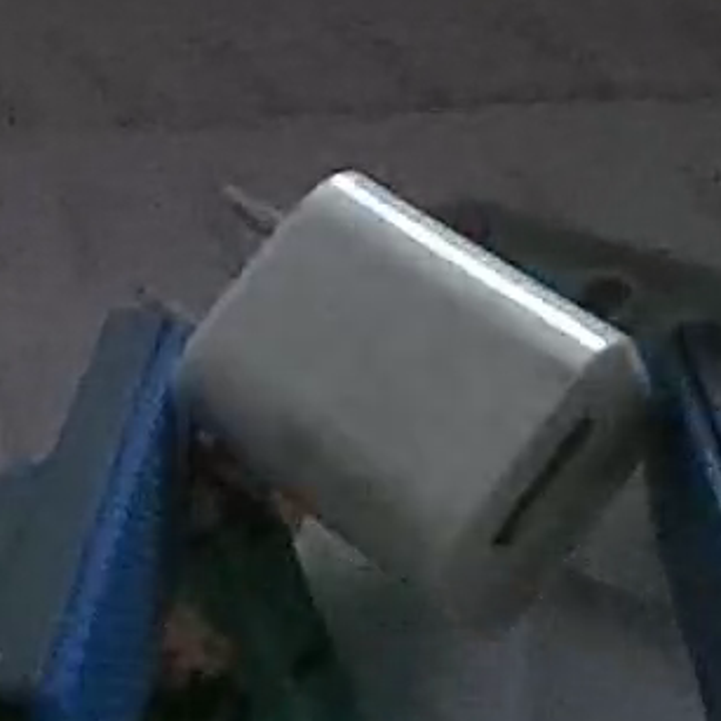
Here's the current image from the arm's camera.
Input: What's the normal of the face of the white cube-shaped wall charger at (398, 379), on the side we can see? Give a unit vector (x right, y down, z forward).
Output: (-0.32, -0.30, -0.90)
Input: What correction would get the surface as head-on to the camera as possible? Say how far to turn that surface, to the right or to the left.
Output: Turn it 18 degrees right
